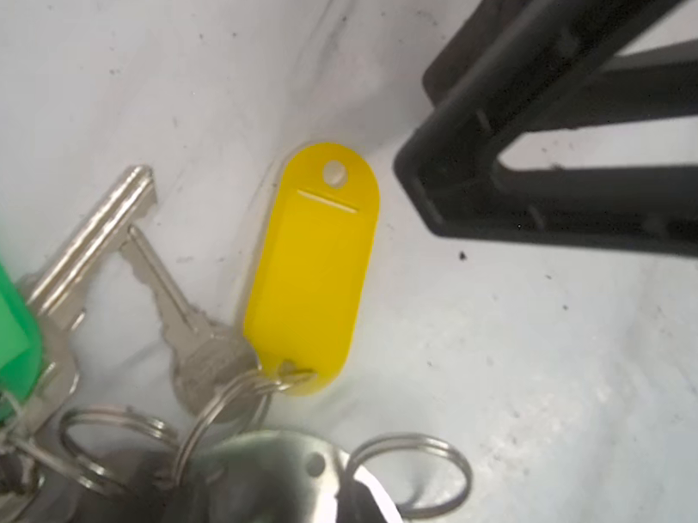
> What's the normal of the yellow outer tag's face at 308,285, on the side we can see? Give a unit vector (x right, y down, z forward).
[0.34, -0.12, -0.93]
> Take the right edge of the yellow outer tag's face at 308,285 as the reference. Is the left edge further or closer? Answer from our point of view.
closer
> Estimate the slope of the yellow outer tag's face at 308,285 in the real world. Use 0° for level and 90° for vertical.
2 deg
